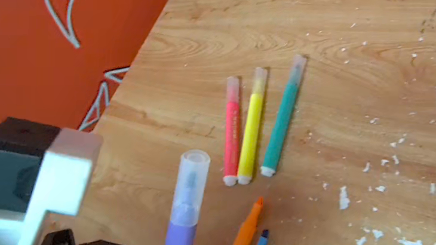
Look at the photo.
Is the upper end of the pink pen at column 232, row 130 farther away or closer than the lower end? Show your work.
Ends: upper column 233, row 77; lower column 230, row 185
Axis, lower to upper (right, down, forward): x=0.03, y=-0.82, z=0.57
Result: Farther away
